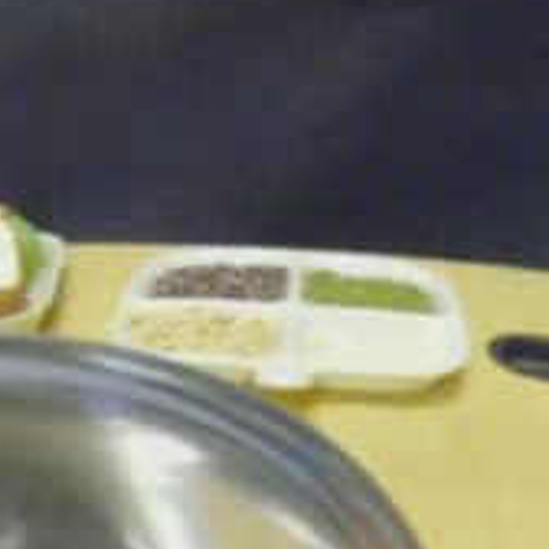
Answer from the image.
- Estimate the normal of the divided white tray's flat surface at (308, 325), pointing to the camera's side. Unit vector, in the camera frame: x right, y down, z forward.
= x=0.04, y=-0.94, z=-0.34
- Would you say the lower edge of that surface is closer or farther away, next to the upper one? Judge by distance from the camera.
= closer
